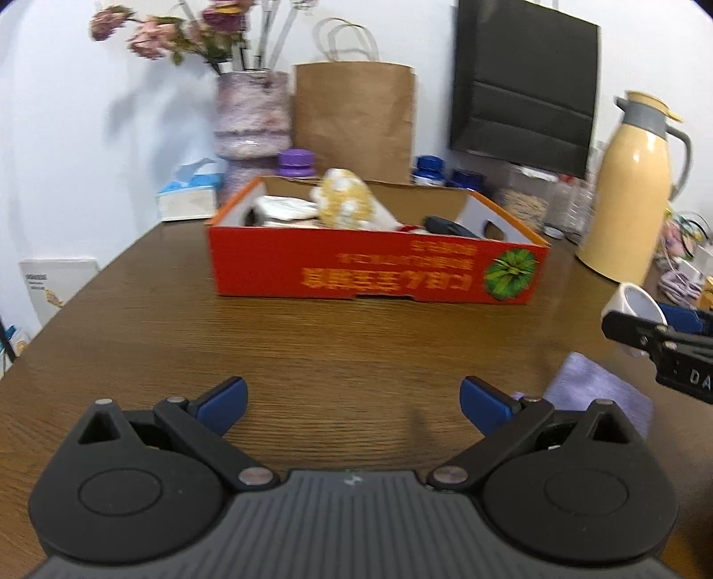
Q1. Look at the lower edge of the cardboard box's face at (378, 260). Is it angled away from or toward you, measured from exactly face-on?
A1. Away.

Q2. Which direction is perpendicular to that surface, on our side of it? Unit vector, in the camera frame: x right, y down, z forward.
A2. x=0.06, y=0.55, z=-0.84

